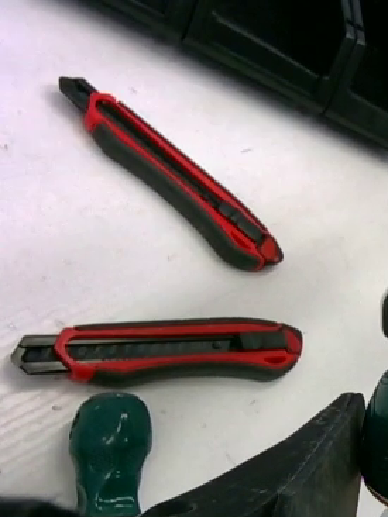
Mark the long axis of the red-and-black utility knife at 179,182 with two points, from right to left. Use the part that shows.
274,267 and 61,77
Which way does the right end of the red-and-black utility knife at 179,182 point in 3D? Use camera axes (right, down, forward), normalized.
[0.74, 0.67, -0.04]
